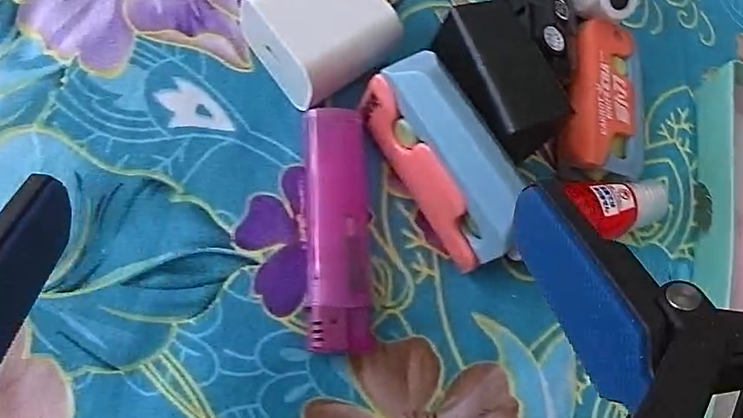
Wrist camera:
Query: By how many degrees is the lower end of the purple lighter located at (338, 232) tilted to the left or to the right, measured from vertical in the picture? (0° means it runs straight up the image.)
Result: right by 2°
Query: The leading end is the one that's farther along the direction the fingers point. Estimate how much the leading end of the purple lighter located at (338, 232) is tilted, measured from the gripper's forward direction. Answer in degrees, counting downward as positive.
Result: -39
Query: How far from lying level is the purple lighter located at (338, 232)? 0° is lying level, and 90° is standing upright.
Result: 3°
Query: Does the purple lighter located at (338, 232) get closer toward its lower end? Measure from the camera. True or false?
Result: true
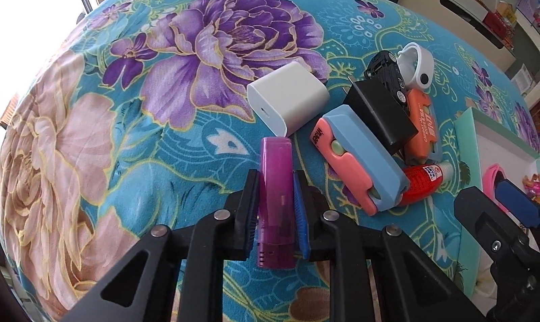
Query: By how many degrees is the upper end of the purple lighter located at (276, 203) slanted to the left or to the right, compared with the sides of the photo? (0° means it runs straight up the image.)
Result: right by 1°
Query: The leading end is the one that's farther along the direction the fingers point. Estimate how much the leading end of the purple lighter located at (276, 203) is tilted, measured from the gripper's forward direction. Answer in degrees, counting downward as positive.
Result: -47
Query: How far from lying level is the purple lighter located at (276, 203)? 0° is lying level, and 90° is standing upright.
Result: 2°
